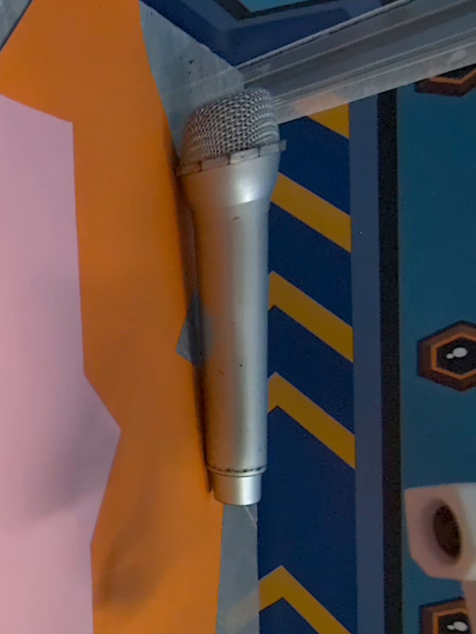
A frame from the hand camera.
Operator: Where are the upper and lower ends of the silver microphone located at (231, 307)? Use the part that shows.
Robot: (224, 95) and (236, 505)
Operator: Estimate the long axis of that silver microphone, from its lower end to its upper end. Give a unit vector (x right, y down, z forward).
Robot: (-0.07, -0.97, -0.21)
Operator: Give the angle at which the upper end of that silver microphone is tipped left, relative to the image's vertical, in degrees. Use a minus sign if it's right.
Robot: 2
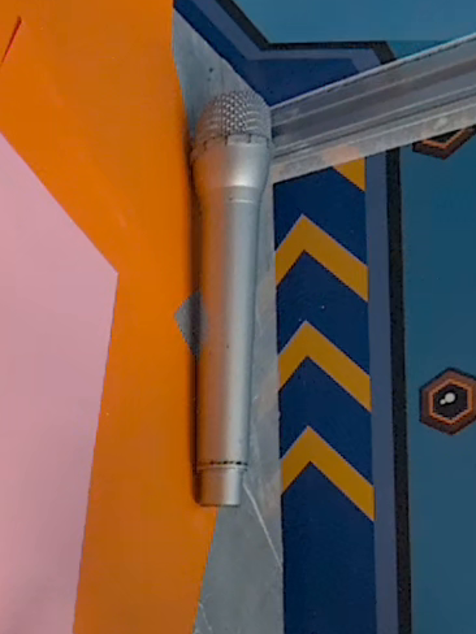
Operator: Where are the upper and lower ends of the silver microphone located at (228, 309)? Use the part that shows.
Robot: (238, 89) and (218, 506)
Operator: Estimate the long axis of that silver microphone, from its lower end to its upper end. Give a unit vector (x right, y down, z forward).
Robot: (0.01, -0.98, 0.20)
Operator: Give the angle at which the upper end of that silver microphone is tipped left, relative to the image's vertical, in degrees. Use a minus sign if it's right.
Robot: -3
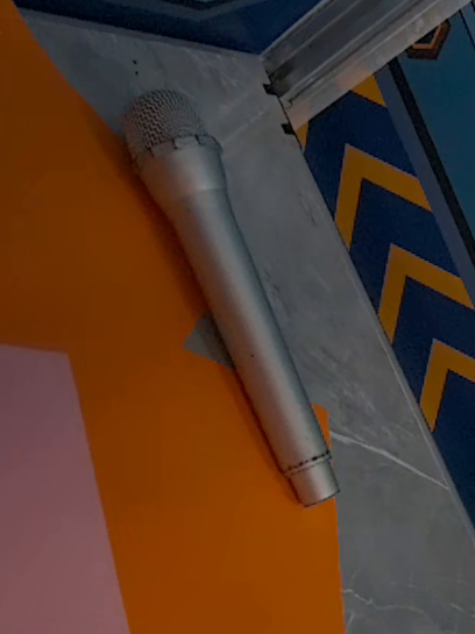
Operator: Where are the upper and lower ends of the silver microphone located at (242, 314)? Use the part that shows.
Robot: (148, 91) and (321, 502)
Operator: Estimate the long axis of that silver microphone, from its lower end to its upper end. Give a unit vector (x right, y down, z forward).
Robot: (-0.36, -0.93, 0.13)
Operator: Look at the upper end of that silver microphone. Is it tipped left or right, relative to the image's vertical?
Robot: left
